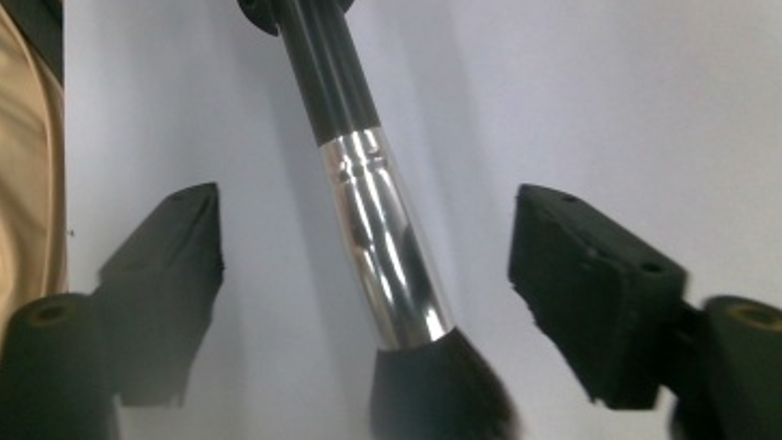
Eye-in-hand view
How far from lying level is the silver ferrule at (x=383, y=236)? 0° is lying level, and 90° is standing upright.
2 degrees.
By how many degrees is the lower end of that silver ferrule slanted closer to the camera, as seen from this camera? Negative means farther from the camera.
2
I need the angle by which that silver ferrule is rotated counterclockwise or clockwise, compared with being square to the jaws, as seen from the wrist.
19 degrees counterclockwise.
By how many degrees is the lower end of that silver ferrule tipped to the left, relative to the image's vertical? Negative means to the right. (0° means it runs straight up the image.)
-18
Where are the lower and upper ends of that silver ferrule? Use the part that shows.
(x=418, y=345) and (x=350, y=134)
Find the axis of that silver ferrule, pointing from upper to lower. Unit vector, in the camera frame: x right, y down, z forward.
x=0.31, y=0.95, z=-0.05
